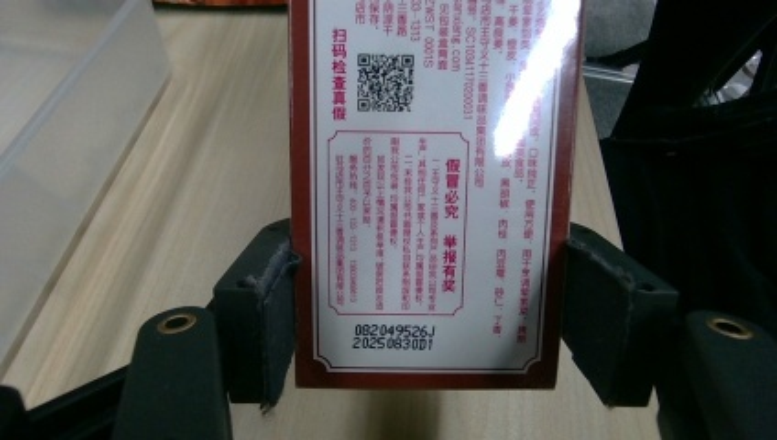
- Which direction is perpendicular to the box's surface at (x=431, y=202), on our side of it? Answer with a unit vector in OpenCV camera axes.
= x=0.00, y=0.12, z=-0.99
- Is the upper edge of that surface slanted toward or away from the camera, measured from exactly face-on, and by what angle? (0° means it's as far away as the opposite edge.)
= toward by 4°
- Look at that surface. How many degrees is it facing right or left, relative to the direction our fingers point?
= 0°
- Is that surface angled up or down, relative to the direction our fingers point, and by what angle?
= up by 11°
